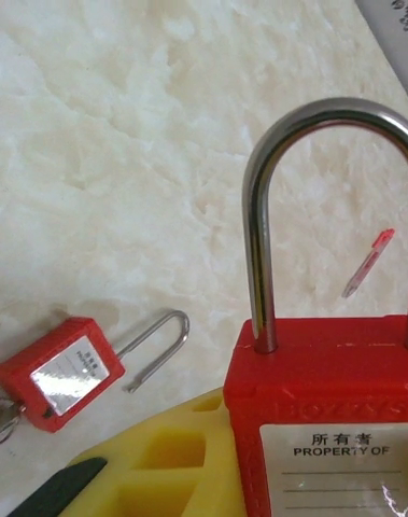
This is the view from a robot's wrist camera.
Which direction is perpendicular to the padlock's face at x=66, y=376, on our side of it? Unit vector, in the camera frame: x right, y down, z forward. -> (0.66, -0.02, -0.75)
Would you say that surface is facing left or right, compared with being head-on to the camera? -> right
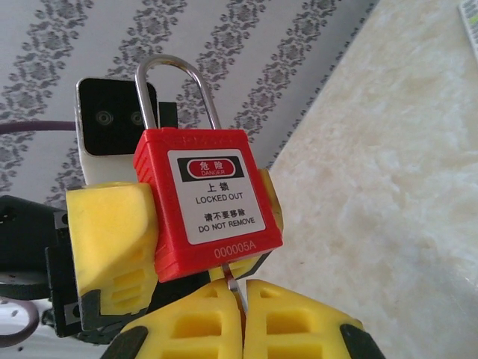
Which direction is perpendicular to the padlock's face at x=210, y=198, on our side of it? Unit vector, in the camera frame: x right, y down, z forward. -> (0.45, -0.37, -0.81)
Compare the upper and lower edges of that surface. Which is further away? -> the upper edge
